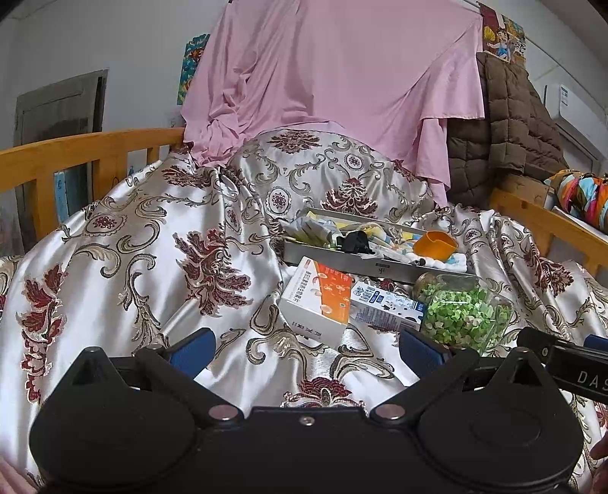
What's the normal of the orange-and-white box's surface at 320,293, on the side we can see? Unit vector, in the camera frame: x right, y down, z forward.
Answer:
[0.35, -0.86, -0.37]
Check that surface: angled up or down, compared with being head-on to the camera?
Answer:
Up
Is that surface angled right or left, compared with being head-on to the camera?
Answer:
Right
